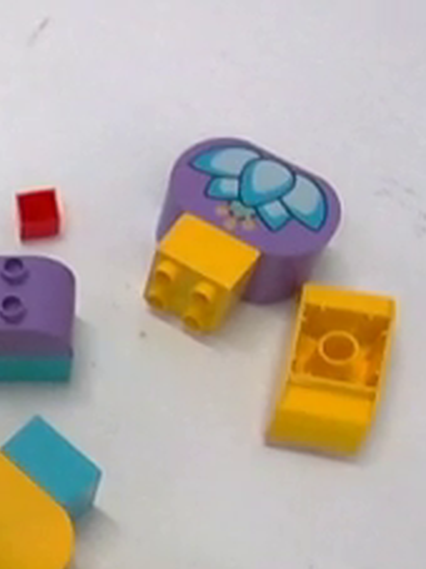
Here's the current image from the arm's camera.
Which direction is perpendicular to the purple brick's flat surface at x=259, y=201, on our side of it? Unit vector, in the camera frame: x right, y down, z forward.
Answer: (0.18, -0.54, -0.82)
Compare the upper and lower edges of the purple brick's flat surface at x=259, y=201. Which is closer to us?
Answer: the lower edge
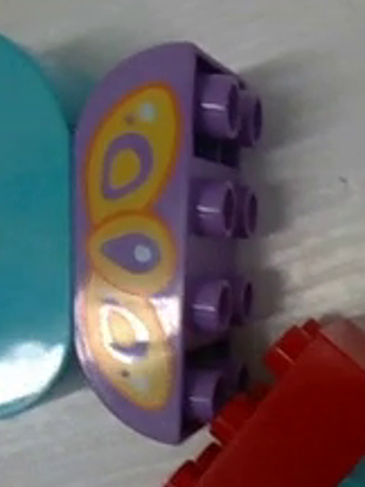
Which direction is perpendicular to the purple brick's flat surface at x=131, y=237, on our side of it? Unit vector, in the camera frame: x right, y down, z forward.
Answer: (-0.32, 0.01, -0.95)
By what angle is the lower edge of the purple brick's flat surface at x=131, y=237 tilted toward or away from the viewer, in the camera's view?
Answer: 0°
